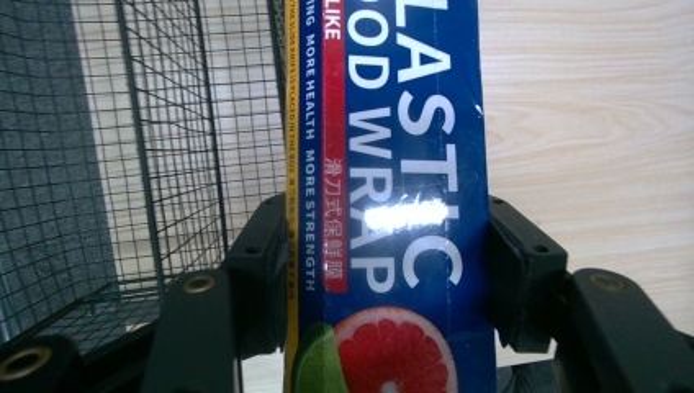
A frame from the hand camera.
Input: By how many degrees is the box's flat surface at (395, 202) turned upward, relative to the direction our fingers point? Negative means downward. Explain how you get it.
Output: Normal (right, down, forward): [0.17, -0.12, -0.98]
Fingers: [0.00, -0.30, 0.95]
Result: 24
